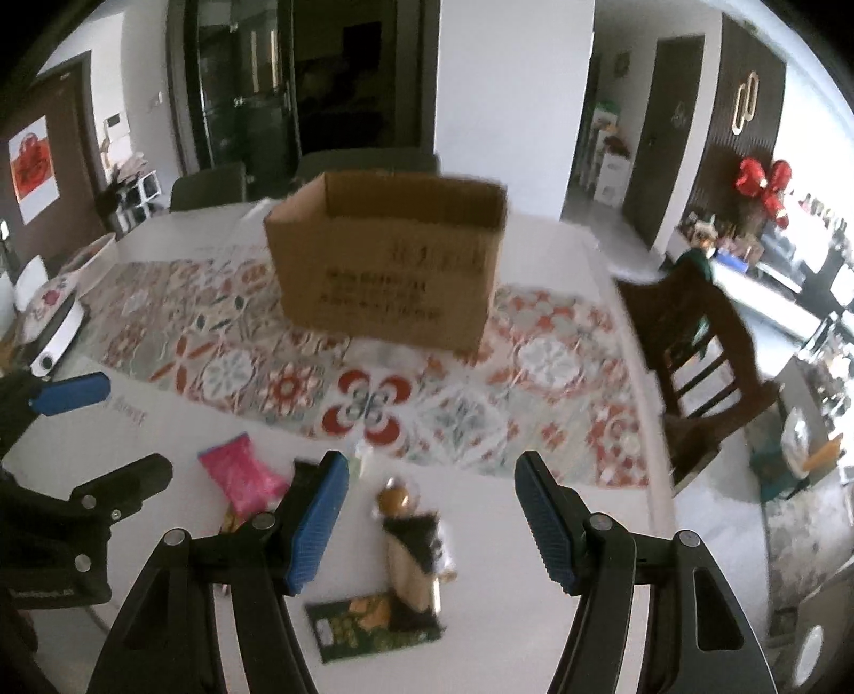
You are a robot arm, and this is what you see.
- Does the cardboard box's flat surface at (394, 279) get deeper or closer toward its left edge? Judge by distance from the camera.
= deeper
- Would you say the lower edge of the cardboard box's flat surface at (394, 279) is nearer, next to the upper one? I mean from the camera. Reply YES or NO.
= NO
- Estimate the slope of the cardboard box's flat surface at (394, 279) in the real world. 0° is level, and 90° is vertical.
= 88°
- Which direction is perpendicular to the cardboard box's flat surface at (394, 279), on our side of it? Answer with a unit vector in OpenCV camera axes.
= [-0.21, 0.72, -0.66]
